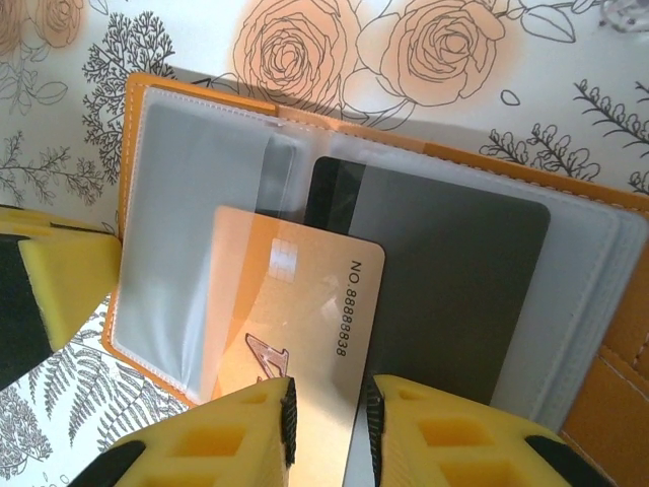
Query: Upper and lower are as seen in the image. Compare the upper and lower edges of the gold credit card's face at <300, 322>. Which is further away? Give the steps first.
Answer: Normal (right, down, forward): (-0.51, 0.09, -0.86)
Result: lower
